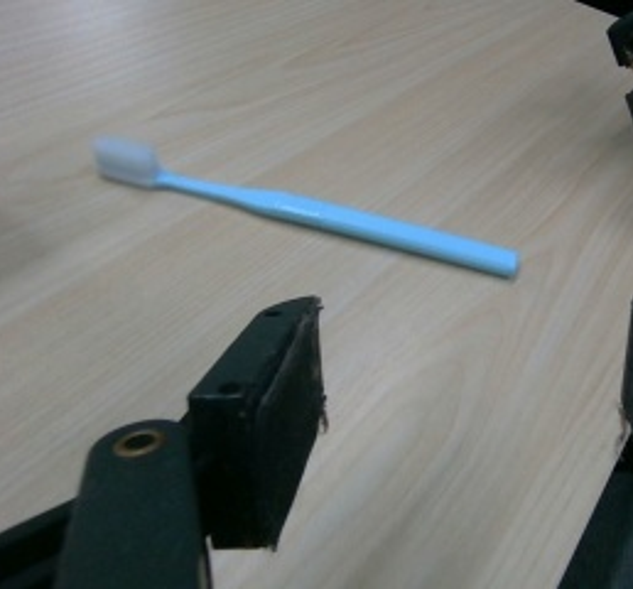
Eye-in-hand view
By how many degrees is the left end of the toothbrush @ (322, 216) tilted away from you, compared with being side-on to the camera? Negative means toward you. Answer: 19
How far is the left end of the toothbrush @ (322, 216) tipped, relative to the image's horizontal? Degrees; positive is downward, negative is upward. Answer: -14
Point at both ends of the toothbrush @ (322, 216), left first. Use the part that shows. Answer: (90, 161) and (518, 264)
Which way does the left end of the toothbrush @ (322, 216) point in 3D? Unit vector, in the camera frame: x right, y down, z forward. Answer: (-0.93, -0.24, 0.26)
